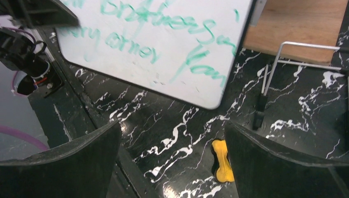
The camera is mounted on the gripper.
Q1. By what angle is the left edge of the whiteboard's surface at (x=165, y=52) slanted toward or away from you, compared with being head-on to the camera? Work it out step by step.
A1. Normal (right, down, forward): [-0.40, 0.43, -0.81]
Result: away by 27 degrees

